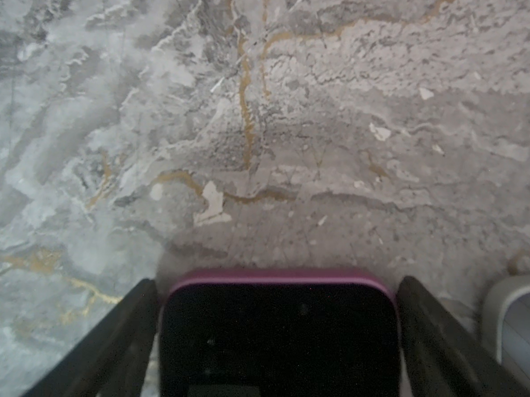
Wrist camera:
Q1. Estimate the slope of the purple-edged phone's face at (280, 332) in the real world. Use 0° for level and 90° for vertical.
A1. 2°.

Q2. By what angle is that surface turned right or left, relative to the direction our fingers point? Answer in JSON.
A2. {"direction": "left", "degrees": 2}

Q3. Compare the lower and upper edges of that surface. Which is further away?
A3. Lower.

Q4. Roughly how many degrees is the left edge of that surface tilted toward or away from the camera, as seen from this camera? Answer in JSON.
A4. {"direction": "away", "degrees": 1}

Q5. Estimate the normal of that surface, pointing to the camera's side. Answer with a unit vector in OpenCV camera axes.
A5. (-0.06, 0.22, -0.97)

